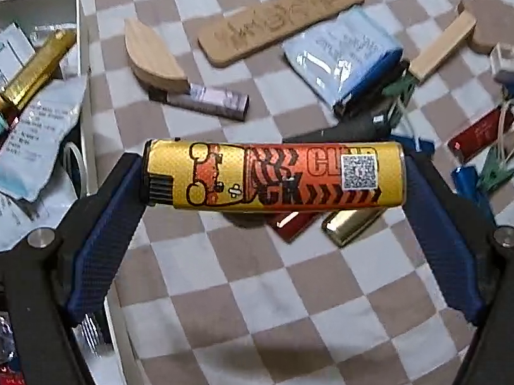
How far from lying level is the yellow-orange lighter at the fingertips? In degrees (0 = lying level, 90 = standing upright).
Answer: 3°
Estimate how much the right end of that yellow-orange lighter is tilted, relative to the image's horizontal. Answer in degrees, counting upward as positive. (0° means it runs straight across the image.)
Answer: 0
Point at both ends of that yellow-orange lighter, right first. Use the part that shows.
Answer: [405, 173] and [143, 173]
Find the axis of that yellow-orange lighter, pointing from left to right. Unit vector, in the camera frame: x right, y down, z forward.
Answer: [1.00, 0.01, -0.01]
